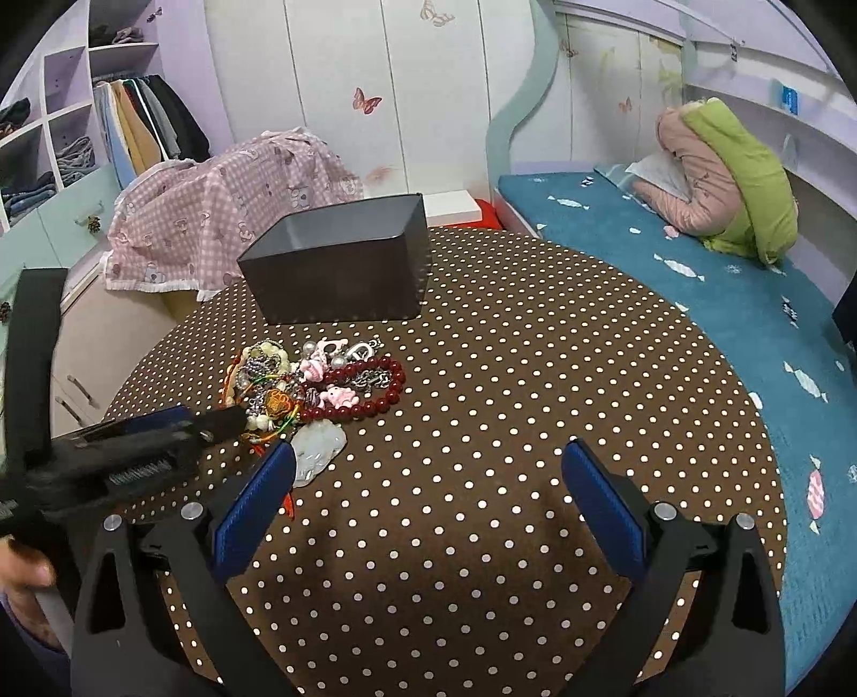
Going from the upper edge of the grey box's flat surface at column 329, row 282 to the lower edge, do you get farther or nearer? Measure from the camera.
farther
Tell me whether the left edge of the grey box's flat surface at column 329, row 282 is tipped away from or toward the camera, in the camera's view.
away
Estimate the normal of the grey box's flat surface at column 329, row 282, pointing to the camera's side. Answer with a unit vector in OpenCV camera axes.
[-0.13, 0.70, -0.70]
